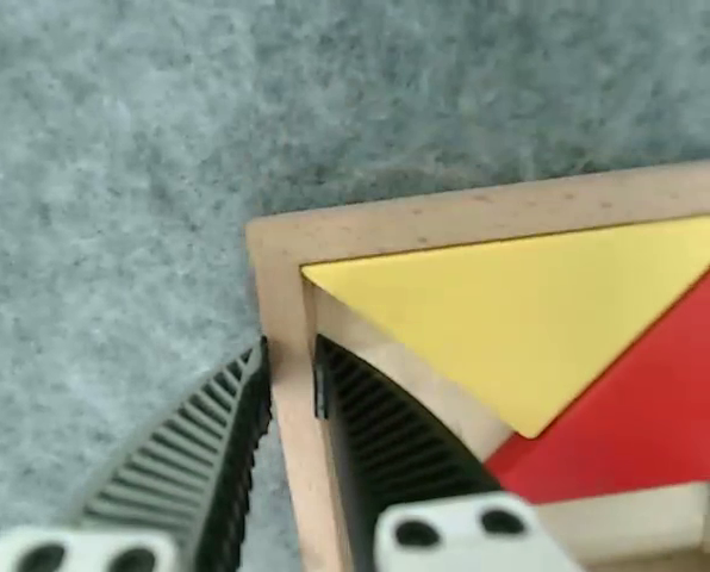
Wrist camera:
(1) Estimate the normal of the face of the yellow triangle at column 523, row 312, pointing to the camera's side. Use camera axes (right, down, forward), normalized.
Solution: (0.09, 0.33, -0.94)
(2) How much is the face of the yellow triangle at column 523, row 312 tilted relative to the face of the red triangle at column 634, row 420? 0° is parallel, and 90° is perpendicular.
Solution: 1°.
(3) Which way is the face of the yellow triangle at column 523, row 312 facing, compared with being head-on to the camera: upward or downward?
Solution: Down.
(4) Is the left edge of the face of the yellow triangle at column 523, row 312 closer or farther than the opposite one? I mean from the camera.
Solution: Closer.
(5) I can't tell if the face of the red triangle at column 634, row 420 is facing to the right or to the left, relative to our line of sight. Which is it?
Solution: Right.
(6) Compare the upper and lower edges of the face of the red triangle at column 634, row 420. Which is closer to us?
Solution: Upper.
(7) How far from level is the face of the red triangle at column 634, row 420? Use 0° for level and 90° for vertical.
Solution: 2°.
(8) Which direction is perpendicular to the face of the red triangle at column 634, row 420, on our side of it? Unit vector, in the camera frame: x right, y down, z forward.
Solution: (0.08, 0.33, -0.94)
